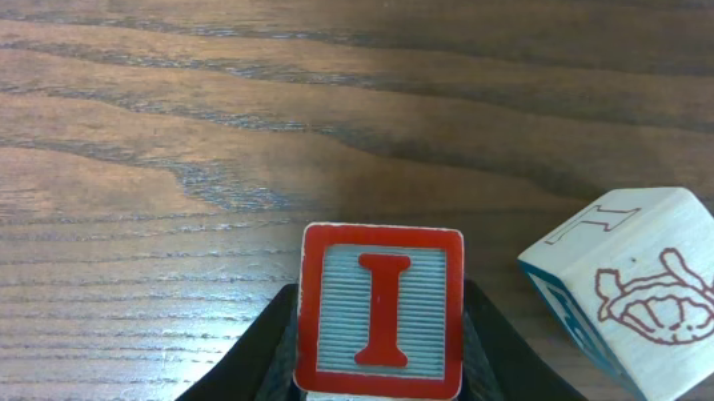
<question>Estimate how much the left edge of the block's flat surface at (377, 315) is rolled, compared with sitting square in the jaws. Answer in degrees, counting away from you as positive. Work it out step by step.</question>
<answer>Normal (right, down, forward): [-0.11, -0.01, -0.99]
Line between the fingertips: [1.00, 0.01, -0.04]
Result: 4</answer>
